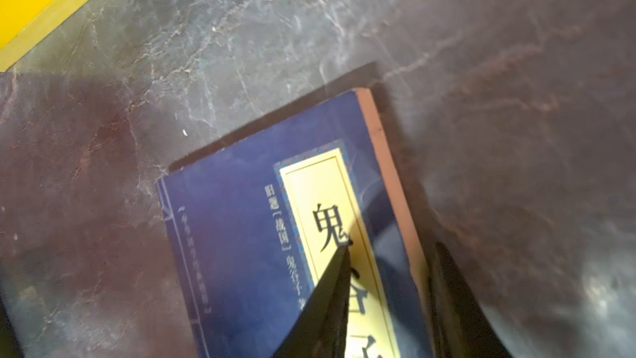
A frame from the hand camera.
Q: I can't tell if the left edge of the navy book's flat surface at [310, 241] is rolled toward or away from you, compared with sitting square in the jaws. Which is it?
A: away
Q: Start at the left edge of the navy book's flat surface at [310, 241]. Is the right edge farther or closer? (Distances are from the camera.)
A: closer
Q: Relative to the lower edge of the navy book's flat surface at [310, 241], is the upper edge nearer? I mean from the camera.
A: yep
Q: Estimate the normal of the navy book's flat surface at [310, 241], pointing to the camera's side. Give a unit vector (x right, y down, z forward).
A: (-0.60, 0.25, -0.76)
